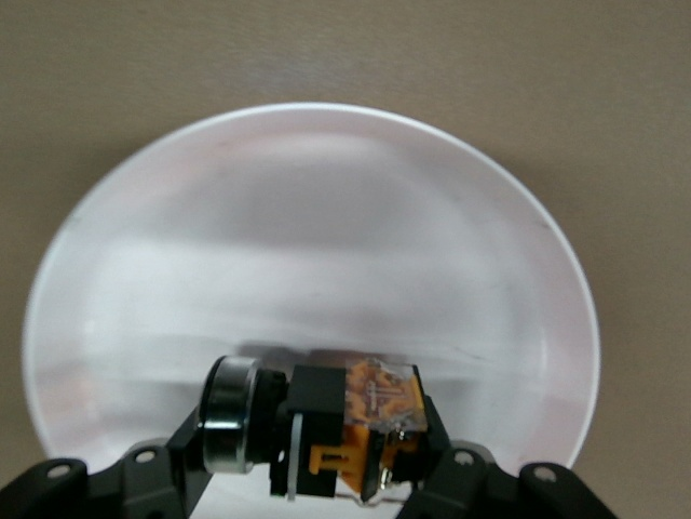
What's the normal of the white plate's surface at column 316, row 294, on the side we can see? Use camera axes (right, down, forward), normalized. [0.01, 0.23, -0.97]
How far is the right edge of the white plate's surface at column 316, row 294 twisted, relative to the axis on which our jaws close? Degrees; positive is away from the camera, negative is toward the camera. 0
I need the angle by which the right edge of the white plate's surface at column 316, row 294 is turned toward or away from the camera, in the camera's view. 3° toward the camera
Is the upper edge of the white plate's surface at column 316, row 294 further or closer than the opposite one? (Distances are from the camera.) closer
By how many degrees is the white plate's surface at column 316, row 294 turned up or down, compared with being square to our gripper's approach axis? 7° down
